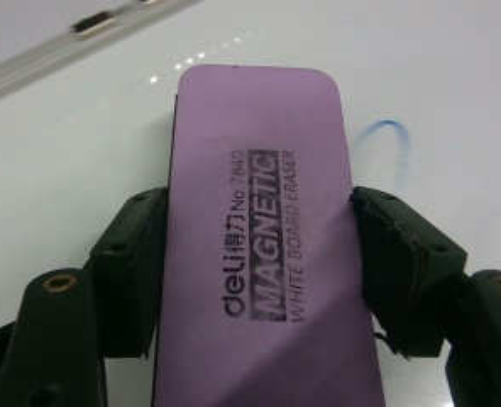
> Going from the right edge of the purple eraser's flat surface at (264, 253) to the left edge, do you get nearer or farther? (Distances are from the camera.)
Nearer
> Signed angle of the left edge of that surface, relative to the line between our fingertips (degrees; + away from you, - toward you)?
-4
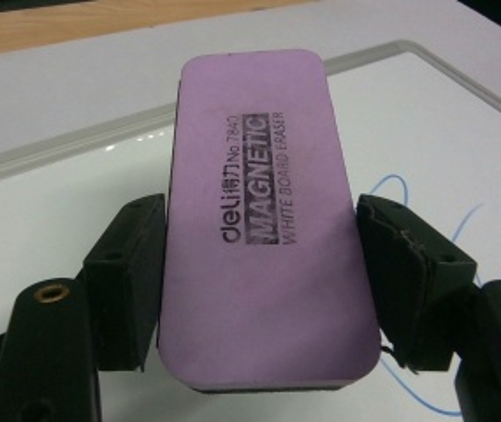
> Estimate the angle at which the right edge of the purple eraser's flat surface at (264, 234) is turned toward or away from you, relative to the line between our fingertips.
1° toward
